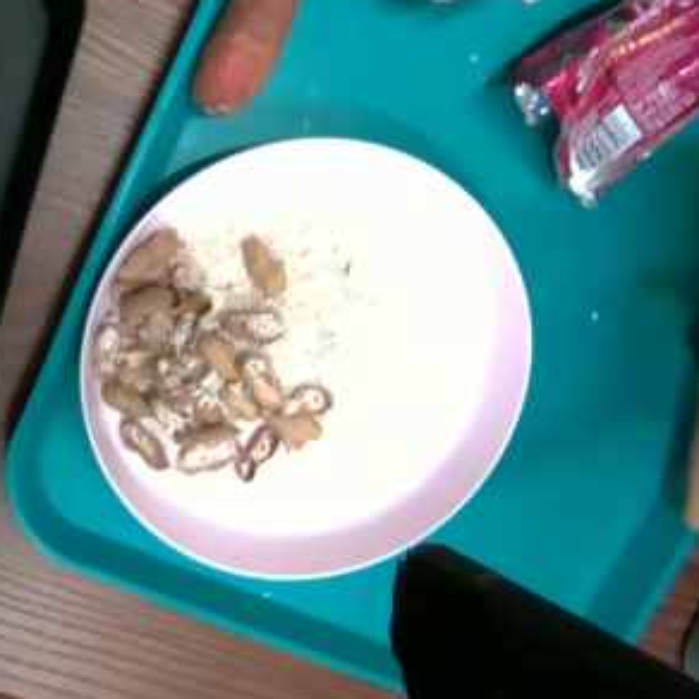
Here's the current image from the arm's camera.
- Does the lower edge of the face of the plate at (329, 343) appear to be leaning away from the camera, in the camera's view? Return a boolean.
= true
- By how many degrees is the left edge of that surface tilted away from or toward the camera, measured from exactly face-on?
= 25 deg toward
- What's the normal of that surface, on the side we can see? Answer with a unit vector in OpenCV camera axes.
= [0.42, 0.26, -0.87]
